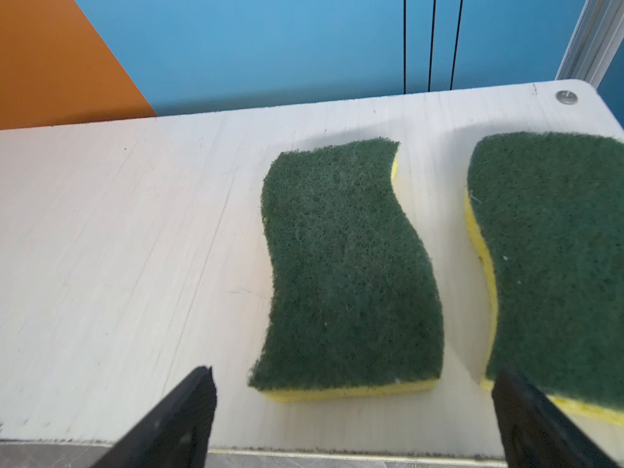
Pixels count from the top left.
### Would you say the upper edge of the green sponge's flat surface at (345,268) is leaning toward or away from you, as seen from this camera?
away

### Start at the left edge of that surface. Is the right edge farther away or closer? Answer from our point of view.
closer

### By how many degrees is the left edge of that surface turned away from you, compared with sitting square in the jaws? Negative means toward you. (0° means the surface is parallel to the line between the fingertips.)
9

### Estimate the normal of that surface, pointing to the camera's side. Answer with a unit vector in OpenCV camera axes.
[-0.28, -0.52, -0.81]

